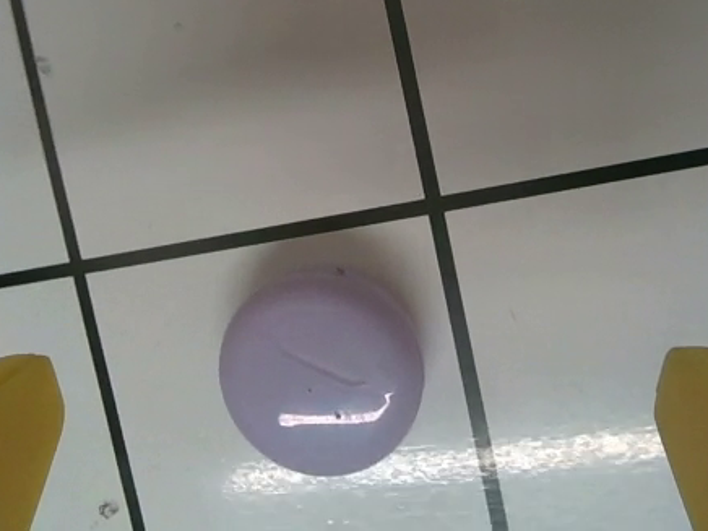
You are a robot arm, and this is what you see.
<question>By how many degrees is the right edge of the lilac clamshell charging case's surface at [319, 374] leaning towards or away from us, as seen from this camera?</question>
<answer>8 deg towards</answer>
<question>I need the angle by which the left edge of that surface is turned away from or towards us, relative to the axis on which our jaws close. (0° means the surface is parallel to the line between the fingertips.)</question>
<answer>5 deg away</answer>
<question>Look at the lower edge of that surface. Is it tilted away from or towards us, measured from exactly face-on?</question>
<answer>away</answer>
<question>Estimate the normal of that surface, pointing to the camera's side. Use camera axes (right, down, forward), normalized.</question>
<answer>(-0.08, 0.33, -0.94)</answer>
